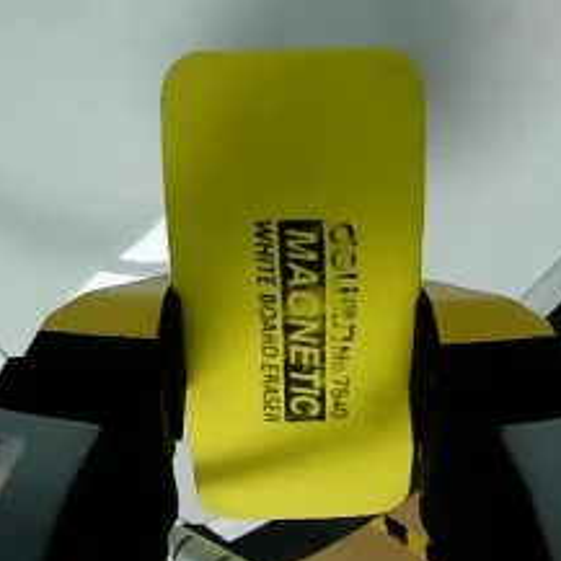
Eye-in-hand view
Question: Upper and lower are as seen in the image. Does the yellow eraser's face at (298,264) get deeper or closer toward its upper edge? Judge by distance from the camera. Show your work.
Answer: Normal (right, down, forward): (0.00, 0.28, -0.96)
Result: closer

